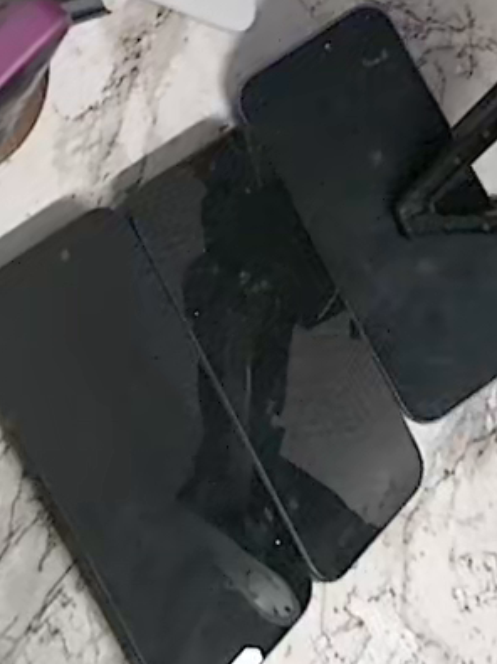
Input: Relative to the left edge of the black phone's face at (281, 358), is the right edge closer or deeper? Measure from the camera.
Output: deeper
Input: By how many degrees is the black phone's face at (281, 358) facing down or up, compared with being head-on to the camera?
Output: up by 13°
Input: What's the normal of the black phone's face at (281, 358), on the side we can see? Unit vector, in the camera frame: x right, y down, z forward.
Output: [0.61, -0.19, -0.77]
